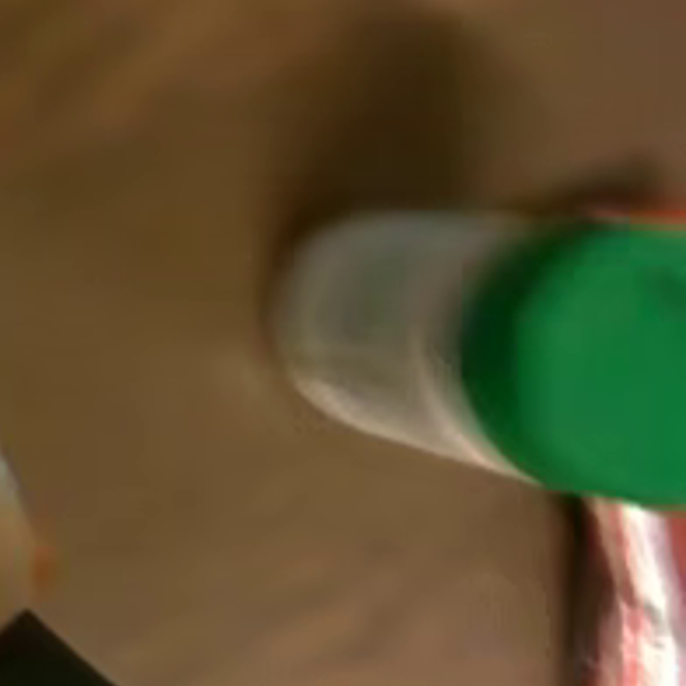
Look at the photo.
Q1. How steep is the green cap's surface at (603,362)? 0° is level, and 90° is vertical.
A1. 13 degrees.

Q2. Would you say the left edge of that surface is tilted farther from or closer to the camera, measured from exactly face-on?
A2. Closer.

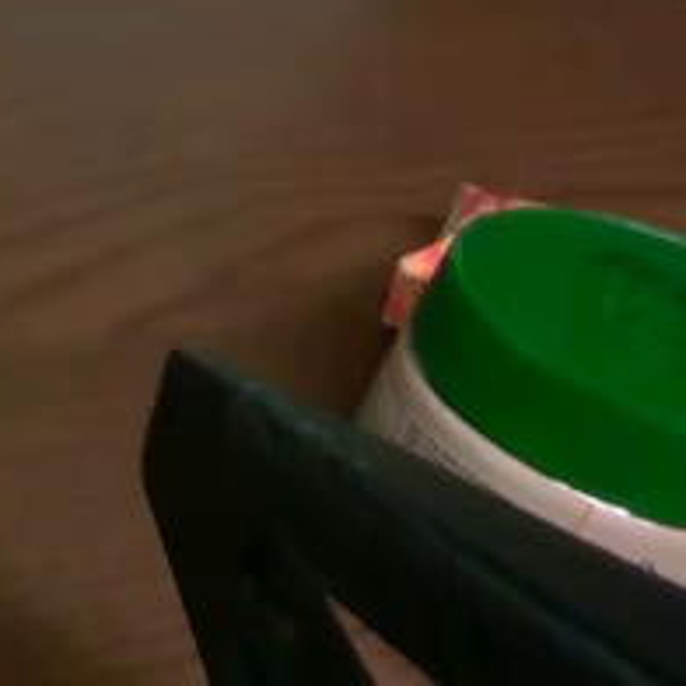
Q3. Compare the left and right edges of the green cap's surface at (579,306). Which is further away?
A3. Right.

